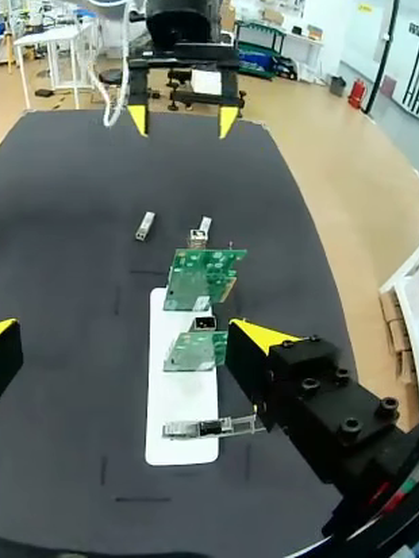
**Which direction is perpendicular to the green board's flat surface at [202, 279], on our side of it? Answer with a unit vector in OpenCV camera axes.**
x=0.13, y=0.84, z=-0.52

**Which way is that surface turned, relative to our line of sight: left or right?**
Right

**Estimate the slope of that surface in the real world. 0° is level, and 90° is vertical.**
88°

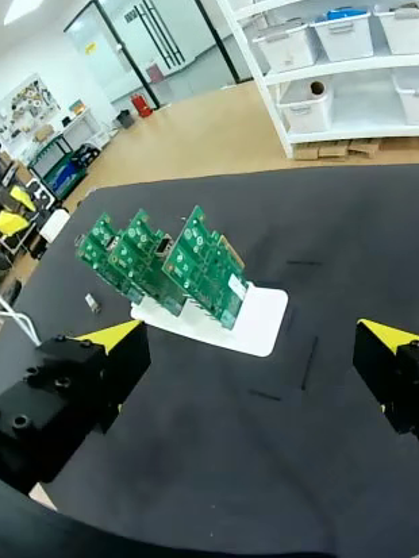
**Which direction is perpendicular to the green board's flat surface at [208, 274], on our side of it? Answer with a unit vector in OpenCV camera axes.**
x=0.77, y=0.09, z=-0.63

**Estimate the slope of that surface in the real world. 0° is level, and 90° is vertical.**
89°

